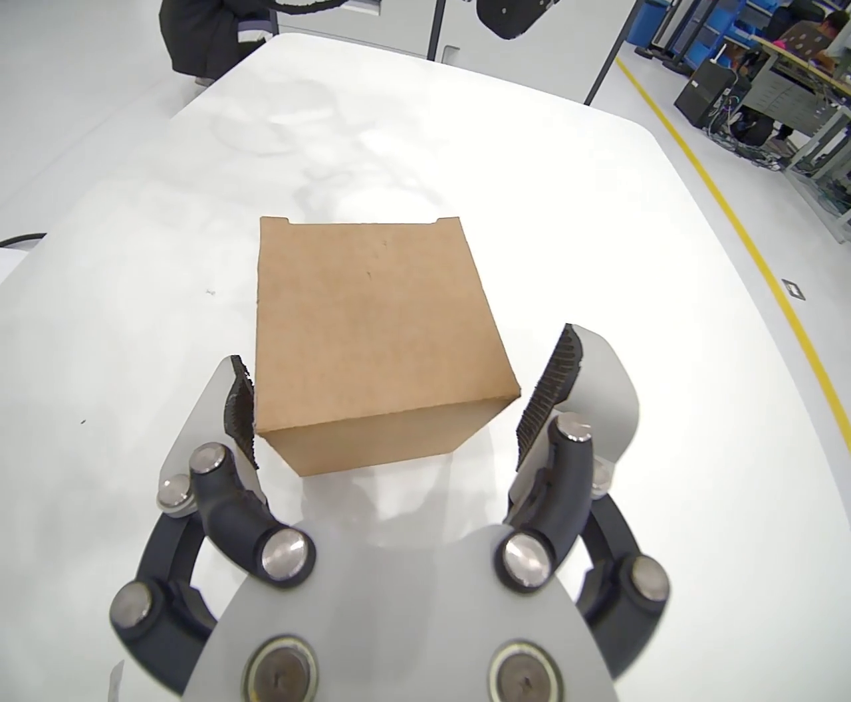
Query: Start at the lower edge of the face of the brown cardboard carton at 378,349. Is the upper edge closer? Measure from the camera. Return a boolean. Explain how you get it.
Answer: Normal (right, down, forward): (0.16, -0.44, -0.88)
Result: false
